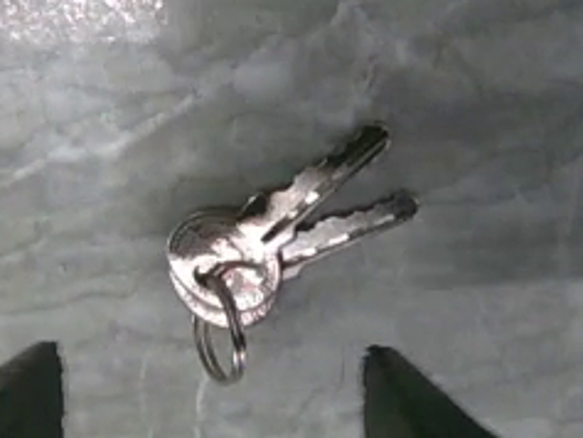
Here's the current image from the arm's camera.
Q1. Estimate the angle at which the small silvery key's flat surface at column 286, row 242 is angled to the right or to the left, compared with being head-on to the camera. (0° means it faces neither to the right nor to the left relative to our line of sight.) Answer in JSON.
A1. {"direction": "left", "degrees": 8}

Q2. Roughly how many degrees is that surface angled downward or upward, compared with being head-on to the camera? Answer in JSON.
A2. {"direction": "down", "degrees": 35}

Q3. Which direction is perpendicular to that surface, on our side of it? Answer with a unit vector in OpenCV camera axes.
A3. (-0.11, 0.55, -0.83)

